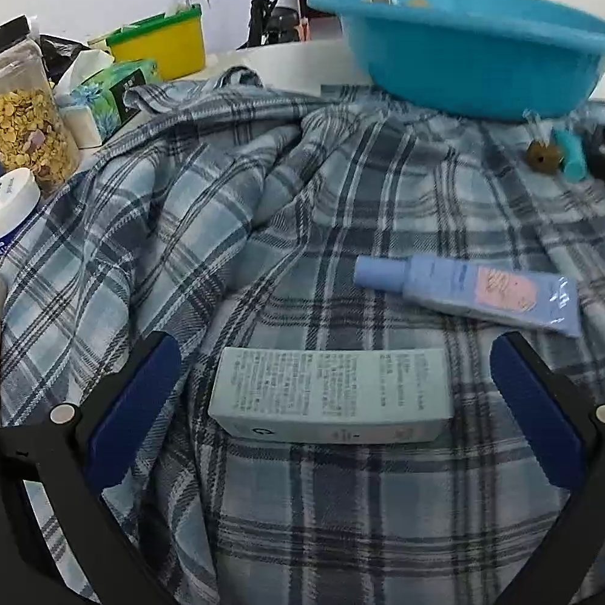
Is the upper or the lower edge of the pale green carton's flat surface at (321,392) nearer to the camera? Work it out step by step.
Normal (right, down, forward): x=-0.17, y=-0.56, z=-0.81
Result: the lower edge
